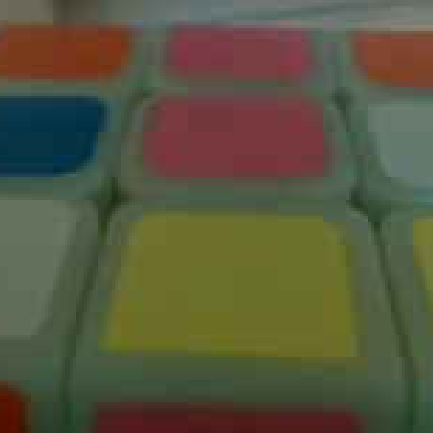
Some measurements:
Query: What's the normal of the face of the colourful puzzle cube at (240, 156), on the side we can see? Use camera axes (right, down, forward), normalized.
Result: (0.02, -0.83, -0.56)
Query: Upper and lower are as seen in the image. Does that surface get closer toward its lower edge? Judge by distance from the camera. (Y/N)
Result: Y
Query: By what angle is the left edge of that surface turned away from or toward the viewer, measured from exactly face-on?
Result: Toward by 4 degrees.
